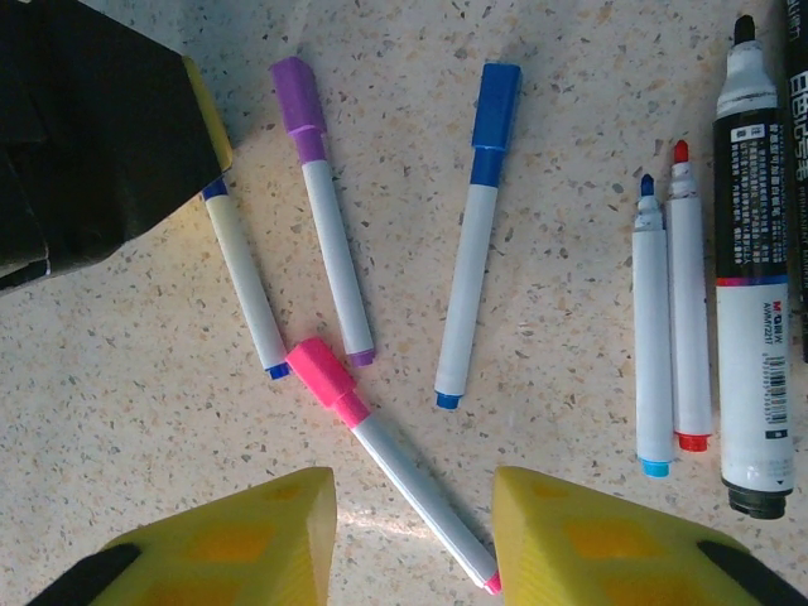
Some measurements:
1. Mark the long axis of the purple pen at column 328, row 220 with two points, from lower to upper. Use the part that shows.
column 364, row 365 and column 288, row 57
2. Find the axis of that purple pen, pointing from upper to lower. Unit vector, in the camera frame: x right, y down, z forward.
[0.23, 0.97, 0.10]
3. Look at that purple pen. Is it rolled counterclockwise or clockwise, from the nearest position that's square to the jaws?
counterclockwise
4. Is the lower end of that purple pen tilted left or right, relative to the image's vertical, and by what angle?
right by 14°
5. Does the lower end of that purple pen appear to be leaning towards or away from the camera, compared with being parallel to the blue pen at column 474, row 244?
towards the camera
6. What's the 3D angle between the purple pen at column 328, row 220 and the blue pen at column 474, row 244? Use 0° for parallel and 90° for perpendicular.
22°
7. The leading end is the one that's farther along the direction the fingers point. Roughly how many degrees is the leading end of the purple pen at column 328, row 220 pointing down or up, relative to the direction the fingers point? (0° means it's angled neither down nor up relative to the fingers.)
up by 70°
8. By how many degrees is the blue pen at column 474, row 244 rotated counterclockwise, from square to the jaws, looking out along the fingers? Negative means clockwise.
-9
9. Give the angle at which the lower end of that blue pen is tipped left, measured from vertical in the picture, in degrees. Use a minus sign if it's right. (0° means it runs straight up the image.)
10
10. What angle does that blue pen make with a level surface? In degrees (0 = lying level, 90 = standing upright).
3°
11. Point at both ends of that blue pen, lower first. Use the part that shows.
column 445, row 408 and column 505, row 64
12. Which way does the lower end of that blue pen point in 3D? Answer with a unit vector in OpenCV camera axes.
[-0.14, 0.97, 0.20]
